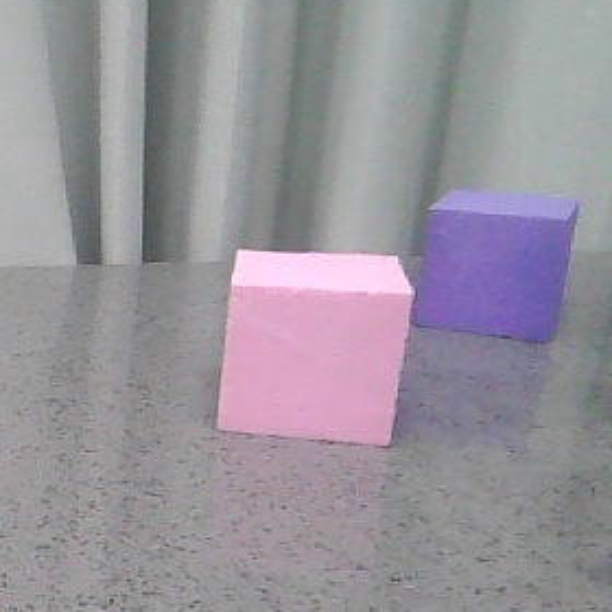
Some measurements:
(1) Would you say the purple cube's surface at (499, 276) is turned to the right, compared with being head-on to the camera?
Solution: no
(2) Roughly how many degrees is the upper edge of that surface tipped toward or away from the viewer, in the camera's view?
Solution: toward the viewer by 13°
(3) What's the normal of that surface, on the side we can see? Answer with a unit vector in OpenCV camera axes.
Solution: (-0.28, 0.23, -0.93)
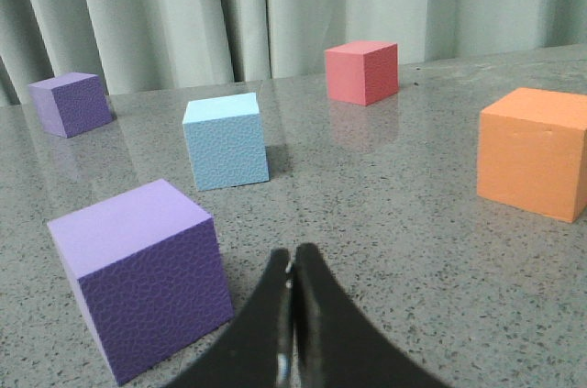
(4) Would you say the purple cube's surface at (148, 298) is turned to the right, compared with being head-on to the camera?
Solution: yes
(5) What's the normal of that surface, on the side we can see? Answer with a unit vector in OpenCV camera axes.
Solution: (0.61, 0.30, -0.73)
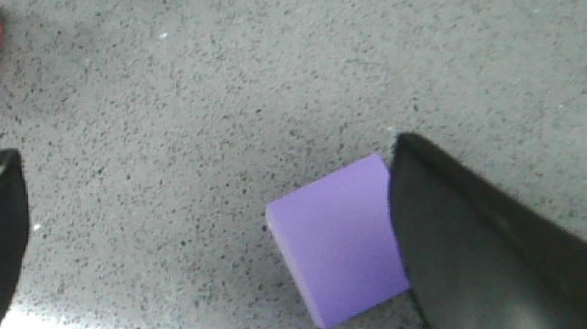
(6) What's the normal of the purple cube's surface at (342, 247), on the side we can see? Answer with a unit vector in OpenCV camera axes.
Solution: (0.07, -0.18, -0.98)
